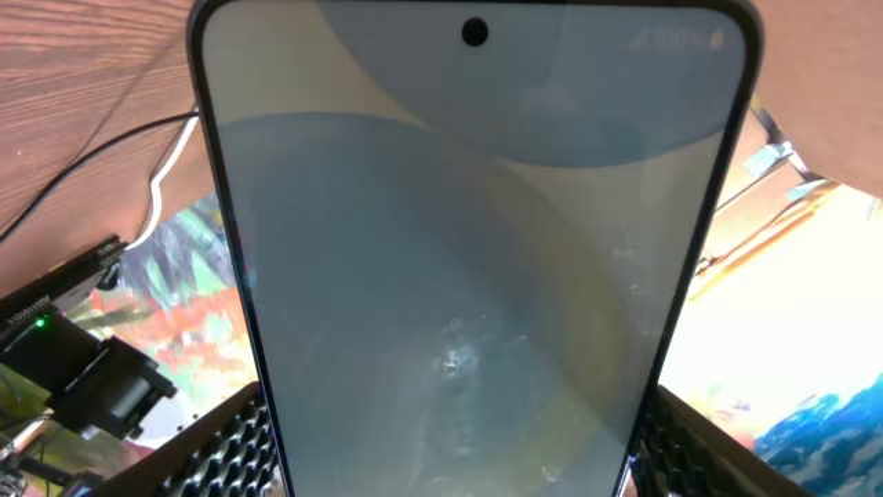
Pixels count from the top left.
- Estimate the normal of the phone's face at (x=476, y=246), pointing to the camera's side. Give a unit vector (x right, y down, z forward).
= (-0.02, 0.43, -0.90)
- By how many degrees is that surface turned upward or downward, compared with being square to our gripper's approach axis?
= Up by 1 degree
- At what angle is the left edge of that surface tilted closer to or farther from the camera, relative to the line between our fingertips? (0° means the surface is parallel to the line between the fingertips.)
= Farther by 1 degree
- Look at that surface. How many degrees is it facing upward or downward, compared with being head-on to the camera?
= Down by 25 degrees
